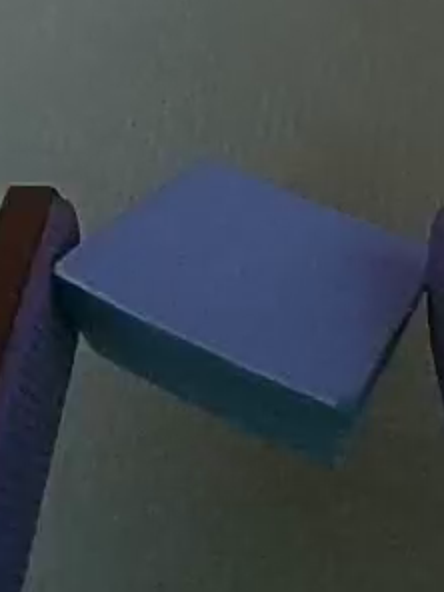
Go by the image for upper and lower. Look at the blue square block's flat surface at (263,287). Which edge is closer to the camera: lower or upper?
Lower
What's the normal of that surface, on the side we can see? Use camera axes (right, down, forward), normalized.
(0.19, -0.77, -0.61)
